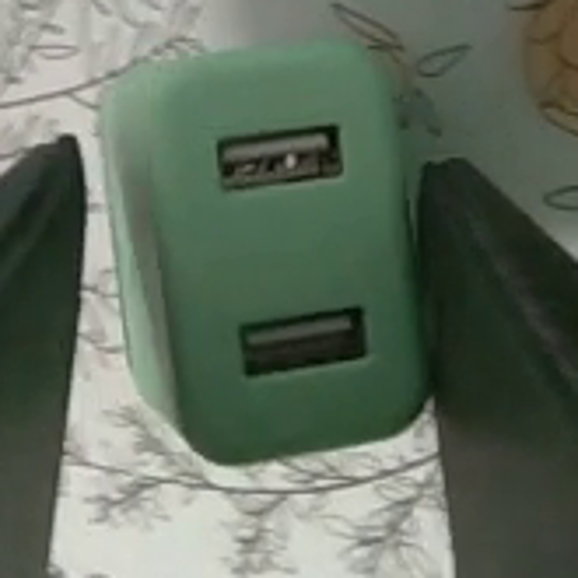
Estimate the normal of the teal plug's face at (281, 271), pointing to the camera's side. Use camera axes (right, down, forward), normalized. x=0.16, y=0.22, z=-0.96
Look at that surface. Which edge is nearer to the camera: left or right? left
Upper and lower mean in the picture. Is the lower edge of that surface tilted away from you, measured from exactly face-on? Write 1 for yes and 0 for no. 1
